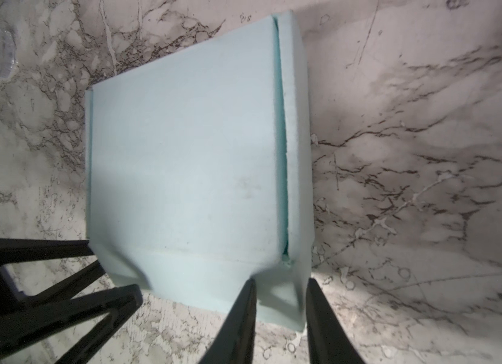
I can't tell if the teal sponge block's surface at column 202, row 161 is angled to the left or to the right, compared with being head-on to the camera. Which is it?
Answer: to the left
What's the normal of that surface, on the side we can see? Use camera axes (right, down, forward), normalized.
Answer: (-0.52, -0.01, -0.85)
